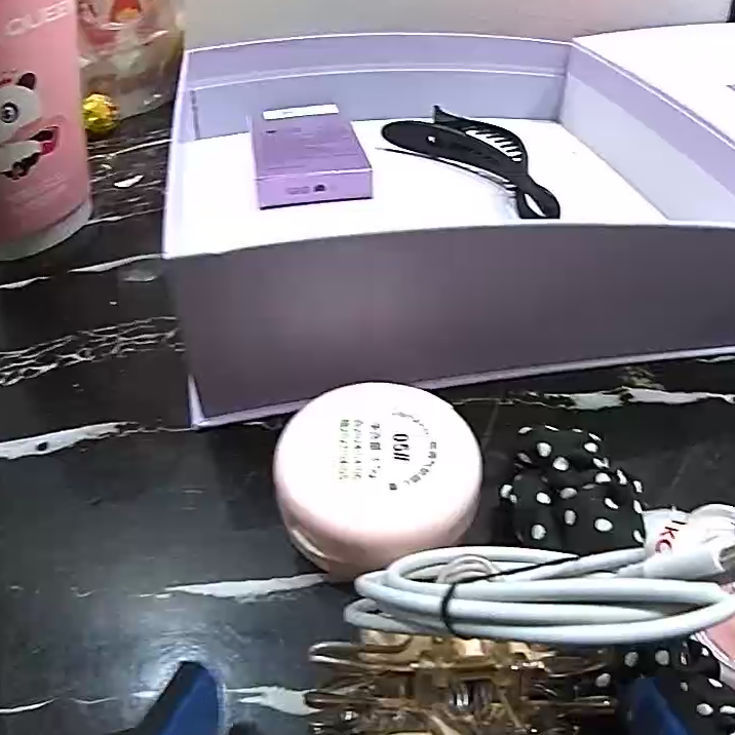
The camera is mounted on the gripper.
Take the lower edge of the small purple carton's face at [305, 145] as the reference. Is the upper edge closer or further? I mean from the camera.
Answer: further
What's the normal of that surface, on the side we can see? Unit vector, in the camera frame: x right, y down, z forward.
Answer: x=0.02, y=-0.73, z=-0.69
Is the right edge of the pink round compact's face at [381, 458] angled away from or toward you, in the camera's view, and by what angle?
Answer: 2 degrees away
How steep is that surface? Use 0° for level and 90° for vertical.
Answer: 2 degrees
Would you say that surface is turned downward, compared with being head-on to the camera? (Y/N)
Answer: N
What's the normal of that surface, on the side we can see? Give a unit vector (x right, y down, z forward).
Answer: x=0.01, y=-0.71, z=-0.70
